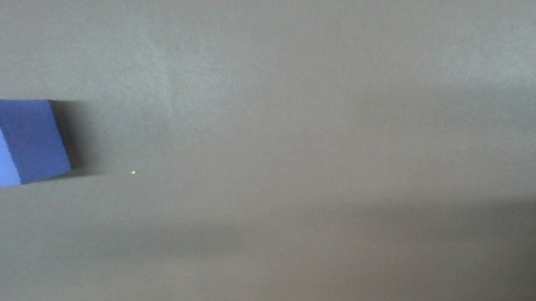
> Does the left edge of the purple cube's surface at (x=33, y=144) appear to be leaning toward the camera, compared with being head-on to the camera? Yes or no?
Yes.
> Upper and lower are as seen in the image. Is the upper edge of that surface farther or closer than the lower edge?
Farther.
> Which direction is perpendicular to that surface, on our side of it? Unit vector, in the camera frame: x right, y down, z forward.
(0.98, -0.14, -0.17)
